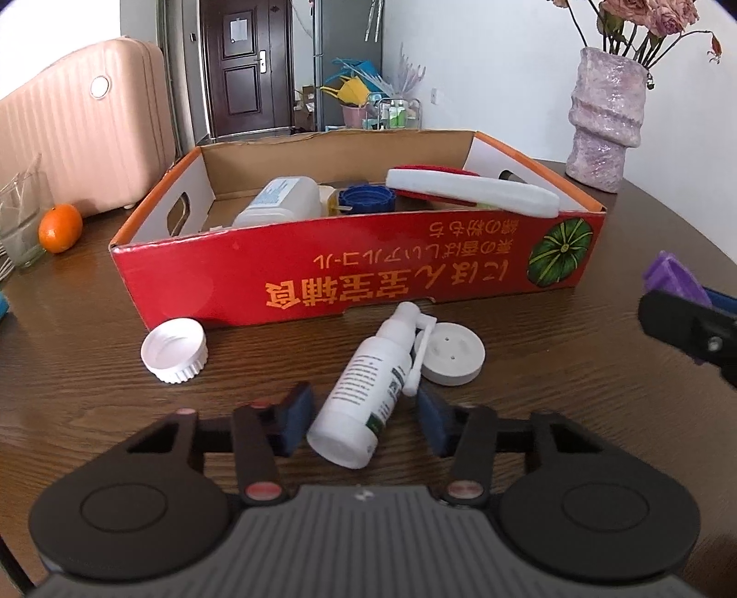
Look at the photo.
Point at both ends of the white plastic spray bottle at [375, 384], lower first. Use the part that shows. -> [329, 460] and [418, 306]
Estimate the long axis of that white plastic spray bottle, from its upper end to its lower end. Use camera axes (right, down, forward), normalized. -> (-0.41, 0.52, -0.75)
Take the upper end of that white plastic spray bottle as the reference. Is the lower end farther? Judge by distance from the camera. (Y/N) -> N
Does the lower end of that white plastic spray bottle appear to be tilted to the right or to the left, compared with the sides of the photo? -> left
